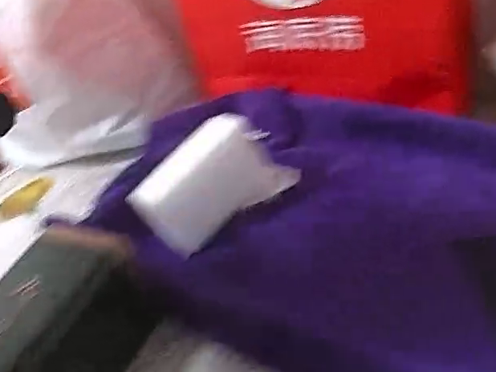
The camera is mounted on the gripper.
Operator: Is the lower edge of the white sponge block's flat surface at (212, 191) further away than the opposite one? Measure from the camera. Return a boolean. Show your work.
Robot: Normal (right, down, forward): [0.56, 0.22, -0.80]
Result: True
